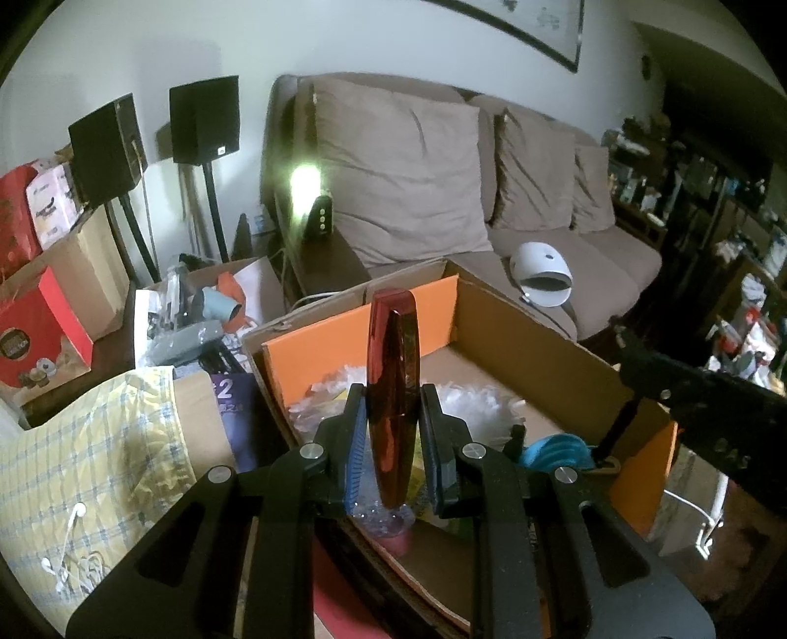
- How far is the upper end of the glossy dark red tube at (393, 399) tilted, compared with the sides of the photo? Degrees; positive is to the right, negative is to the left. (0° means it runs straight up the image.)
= -1
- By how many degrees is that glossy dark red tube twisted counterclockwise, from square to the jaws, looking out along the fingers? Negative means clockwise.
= 1
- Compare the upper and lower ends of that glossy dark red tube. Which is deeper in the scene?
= lower
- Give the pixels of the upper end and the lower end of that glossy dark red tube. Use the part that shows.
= (391, 289) and (394, 508)
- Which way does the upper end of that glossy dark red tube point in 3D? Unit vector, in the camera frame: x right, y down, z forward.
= (-0.01, -0.98, -0.19)
